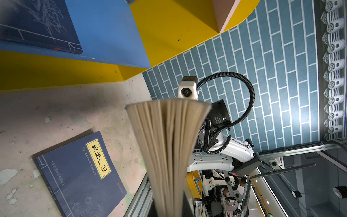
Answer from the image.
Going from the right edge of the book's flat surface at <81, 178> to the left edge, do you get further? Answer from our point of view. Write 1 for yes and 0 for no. 0
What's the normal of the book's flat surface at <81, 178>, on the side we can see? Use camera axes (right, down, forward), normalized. (0.90, -0.30, -0.33)
